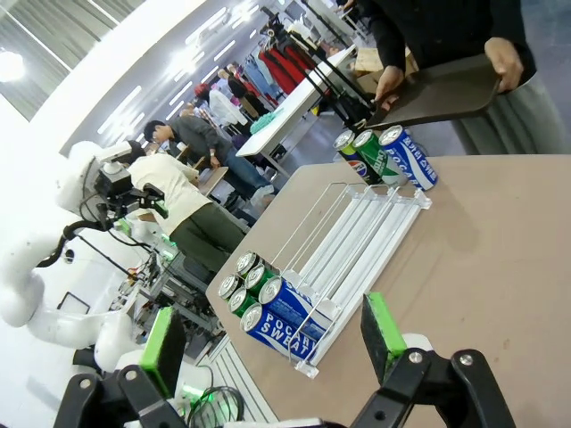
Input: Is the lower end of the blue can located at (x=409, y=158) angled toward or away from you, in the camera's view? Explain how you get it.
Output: Ends: lower (x=432, y=186); upper (x=385, y=131)
Axis, upper to lower (right, down, forward): [0.73, 0.59, 0.34]
Result: away from me
